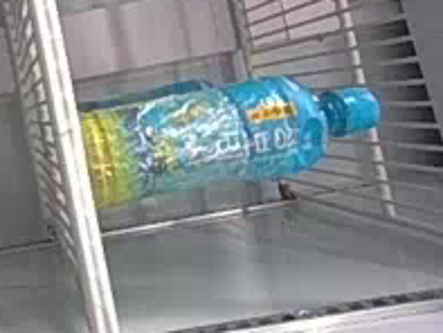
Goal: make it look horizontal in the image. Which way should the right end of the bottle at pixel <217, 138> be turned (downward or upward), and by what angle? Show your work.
Ends: right <380, 107>; left <87, 162>
Result: Turn it down by 11 degrees.

